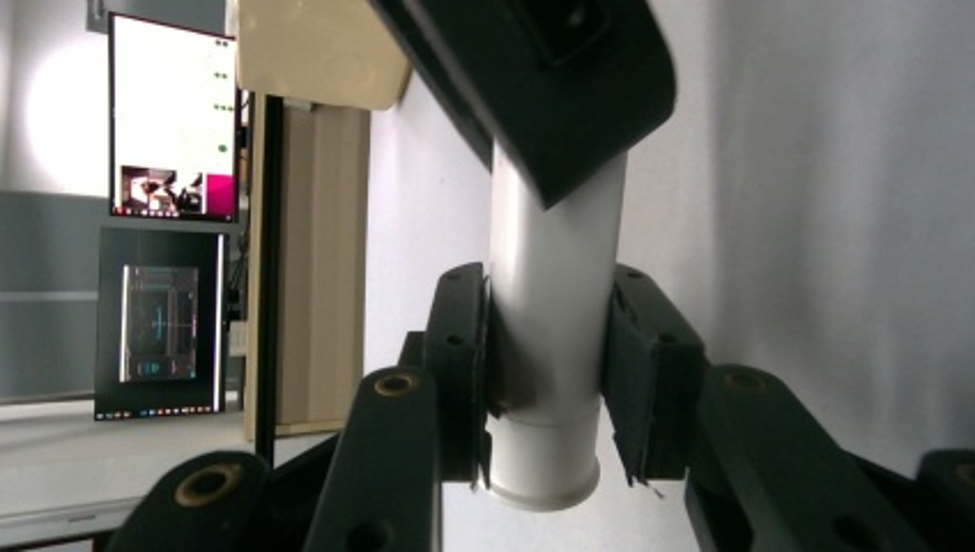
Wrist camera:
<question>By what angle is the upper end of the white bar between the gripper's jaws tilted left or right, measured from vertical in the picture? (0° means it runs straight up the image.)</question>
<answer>right by 5 degrees</answer>
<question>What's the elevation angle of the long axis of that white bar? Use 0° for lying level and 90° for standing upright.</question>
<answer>6 degrees</answer>
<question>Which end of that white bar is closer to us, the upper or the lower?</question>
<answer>upper</answer>
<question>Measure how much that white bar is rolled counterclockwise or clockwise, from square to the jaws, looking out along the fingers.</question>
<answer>clockwise by 2 degrees</answer>
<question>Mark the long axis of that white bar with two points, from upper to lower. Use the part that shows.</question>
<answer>[564, 148] and [534, 509]</answer>
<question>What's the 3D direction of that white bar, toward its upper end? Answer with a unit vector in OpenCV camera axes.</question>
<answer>[0.04, -0.95, -0.32]</answer>
